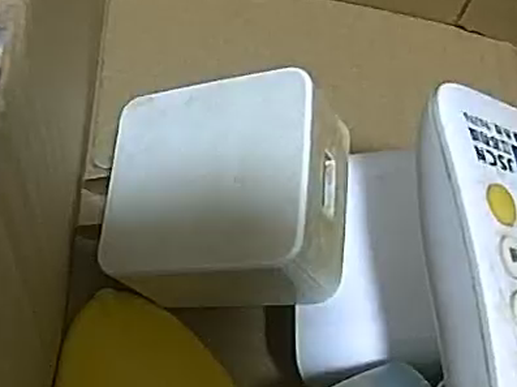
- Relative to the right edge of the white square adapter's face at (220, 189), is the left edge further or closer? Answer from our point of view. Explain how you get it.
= Normal (right, down, forward): [-0.43, -0.37, -0.82]
Result: further
